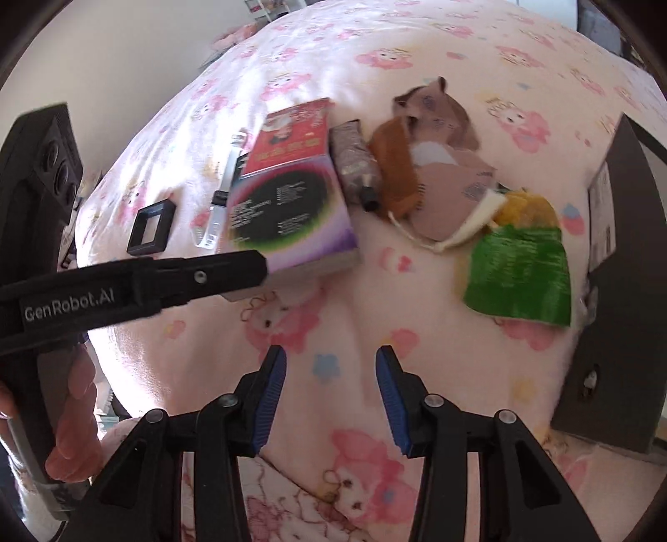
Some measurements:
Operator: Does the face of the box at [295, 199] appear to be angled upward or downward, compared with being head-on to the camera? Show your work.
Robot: Normal (right, down, forward): [-0.22, -0.48, -0.85]
Result: Up
